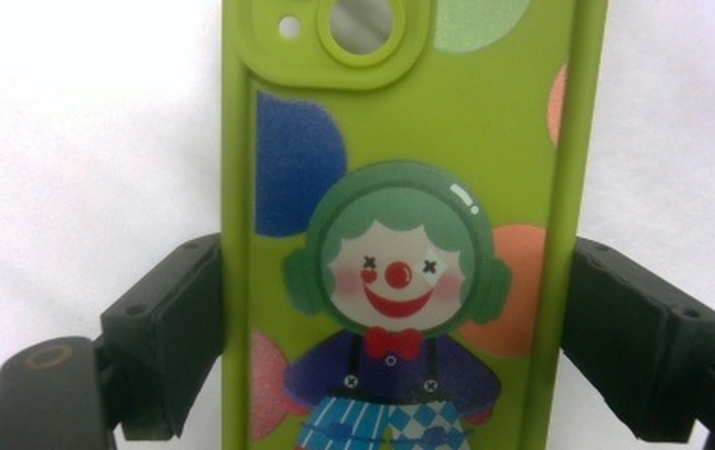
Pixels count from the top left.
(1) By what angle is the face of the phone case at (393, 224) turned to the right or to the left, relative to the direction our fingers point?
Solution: To the left by 1°
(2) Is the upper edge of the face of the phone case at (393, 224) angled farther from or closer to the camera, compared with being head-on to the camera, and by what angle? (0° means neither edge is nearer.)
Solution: Closer to the camera by 8°
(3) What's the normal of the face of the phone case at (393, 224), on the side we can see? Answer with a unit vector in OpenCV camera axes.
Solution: [0.01, 0.14, -0.99]
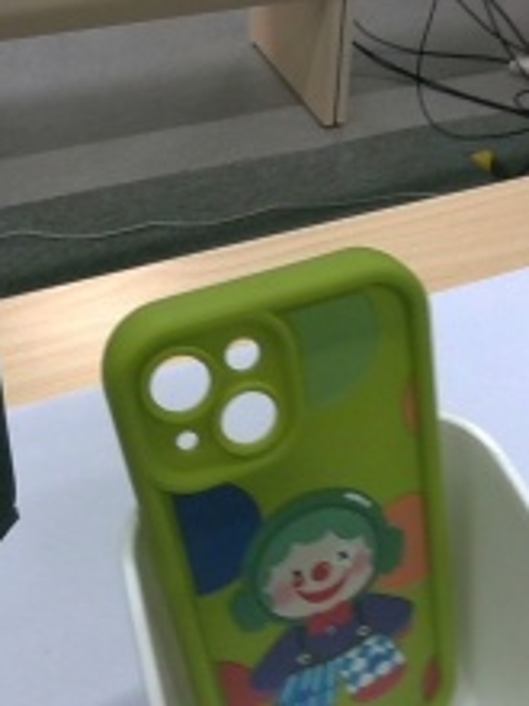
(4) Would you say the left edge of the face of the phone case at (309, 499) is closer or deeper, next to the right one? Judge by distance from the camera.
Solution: Closer
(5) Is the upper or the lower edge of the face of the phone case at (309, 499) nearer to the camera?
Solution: The upper edge
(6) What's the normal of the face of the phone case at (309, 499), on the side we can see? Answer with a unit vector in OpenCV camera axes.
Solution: [0.33, 0.36, -0.87]
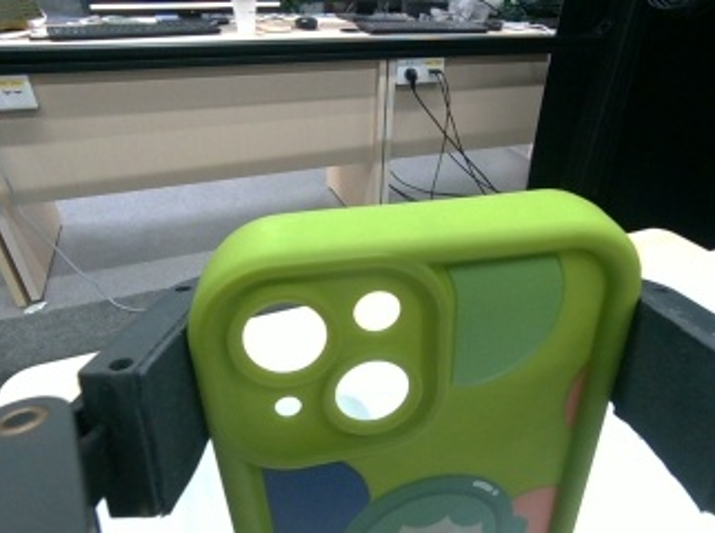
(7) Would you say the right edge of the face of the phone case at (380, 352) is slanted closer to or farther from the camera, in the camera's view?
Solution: Farther from the camera
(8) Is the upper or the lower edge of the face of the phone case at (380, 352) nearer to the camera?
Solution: The upper edge
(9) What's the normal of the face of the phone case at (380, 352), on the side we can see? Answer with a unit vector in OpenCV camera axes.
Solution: [0.12, 0.39, -0.91]
